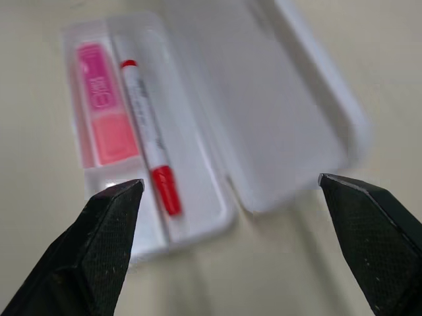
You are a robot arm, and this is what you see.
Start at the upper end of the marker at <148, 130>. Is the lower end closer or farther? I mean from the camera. closer
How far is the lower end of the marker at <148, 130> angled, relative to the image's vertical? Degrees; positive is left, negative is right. -17
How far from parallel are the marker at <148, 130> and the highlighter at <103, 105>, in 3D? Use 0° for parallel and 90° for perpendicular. 1°
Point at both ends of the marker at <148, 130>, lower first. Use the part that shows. <174, 215> and <119, 35>
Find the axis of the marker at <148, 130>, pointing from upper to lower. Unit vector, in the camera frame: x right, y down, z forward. [0.34, 0.89, -0.30]
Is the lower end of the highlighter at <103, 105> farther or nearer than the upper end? nearer
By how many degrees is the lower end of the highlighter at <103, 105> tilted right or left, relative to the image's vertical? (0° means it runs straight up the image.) 13° right
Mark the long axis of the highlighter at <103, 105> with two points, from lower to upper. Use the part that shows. <116, 162> and <89, 42>
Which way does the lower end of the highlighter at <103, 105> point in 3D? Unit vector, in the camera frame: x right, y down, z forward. [0.33, 0.89, -0.32]
